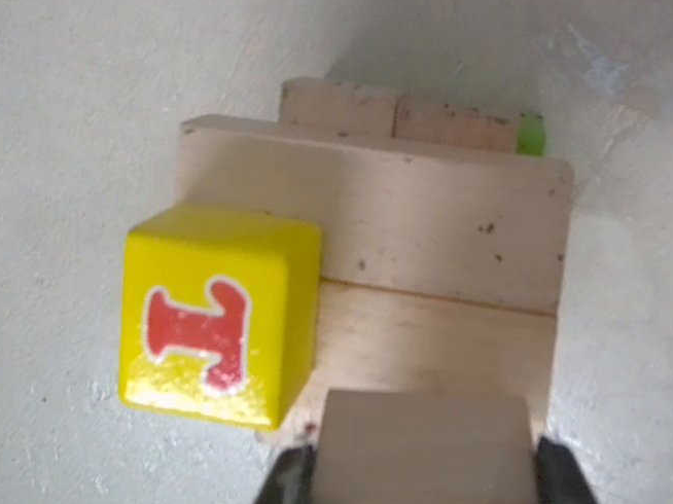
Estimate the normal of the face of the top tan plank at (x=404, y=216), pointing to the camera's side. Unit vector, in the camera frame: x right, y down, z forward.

[-0.26, 0.28, -0.93]

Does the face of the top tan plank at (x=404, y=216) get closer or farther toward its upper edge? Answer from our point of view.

Closer.

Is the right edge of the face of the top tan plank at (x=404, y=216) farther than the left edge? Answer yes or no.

No.

